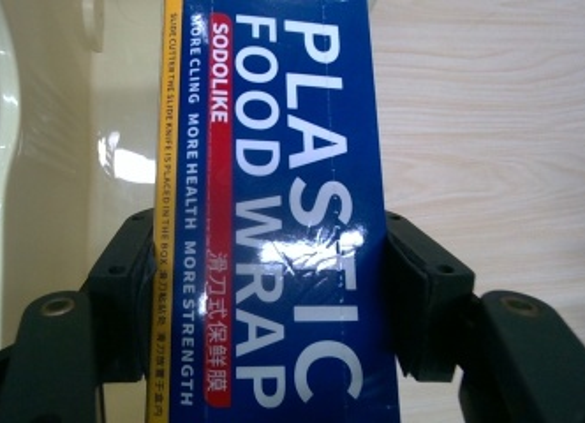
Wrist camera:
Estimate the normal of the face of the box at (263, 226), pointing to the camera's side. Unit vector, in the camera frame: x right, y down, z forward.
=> [0.26, -0.22, -0.94]
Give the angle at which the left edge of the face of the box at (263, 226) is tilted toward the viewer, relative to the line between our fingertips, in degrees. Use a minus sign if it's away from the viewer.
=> 5
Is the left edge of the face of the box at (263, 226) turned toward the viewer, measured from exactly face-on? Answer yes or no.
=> Yes
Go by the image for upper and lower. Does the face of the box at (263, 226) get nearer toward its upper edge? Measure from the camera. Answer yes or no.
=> No
